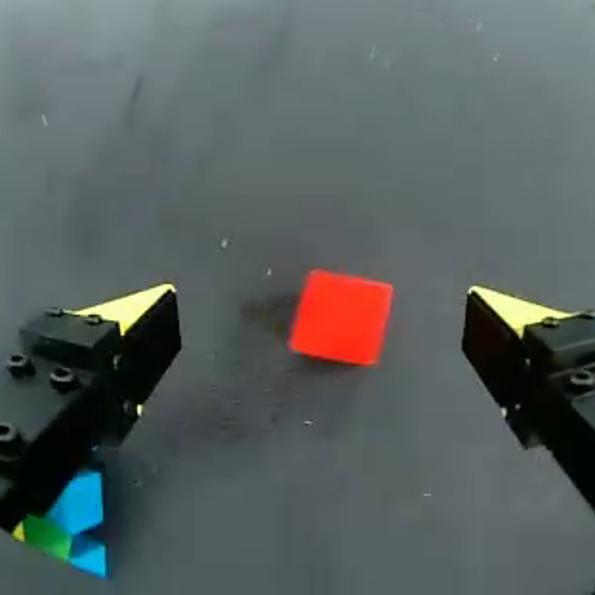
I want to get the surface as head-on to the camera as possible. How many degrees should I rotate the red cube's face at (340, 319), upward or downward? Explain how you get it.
Normal (right, down, forward): x=-0.07, y=-0.16, z=-0.98
Result: Turn it downward by 6 degrees

